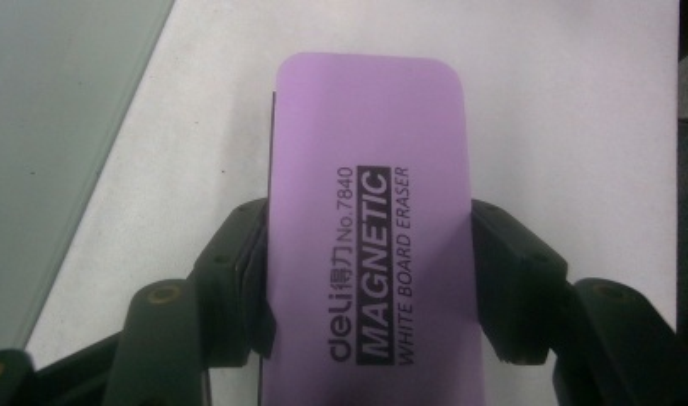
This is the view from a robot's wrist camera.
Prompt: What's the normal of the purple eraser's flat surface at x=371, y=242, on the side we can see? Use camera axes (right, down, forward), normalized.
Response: (0.14, -0.21, -0.97)

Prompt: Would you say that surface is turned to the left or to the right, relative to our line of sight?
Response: To the right

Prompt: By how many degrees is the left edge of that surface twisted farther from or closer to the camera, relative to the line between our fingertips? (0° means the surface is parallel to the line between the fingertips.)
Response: 6° closer to the camera

